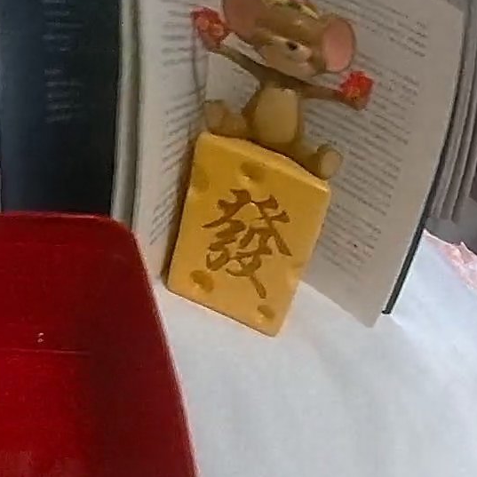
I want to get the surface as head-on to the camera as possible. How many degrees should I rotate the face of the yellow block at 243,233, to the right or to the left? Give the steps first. Normal (right, down, forward): x=-0.10, y=0.32, z=-0.94
Result: Turn it right by 5°
